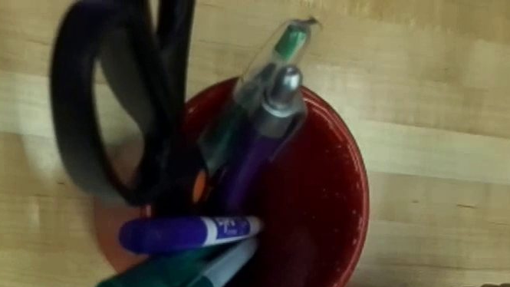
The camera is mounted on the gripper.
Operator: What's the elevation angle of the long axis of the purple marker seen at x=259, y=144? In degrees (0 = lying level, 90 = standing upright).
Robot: 66 deg
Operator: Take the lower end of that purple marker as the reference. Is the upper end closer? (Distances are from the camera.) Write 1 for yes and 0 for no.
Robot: 1
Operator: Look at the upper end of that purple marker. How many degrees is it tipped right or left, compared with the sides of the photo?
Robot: Right by 33 deg
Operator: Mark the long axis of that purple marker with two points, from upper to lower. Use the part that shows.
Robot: x=305, y=72 and x=217, y=211
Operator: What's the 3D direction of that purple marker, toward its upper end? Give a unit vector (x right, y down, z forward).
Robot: [0.26, -0.44, -0.86]
